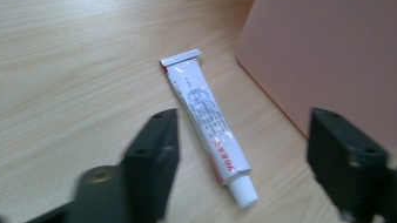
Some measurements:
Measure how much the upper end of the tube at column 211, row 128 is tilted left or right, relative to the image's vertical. 27° left.
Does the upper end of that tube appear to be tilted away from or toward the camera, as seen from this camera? Away.
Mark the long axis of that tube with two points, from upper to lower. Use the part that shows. column 173, row 53 and column 251, row 204
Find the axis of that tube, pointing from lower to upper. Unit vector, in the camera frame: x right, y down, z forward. x=-0.39, y=-0.78, z=0.49
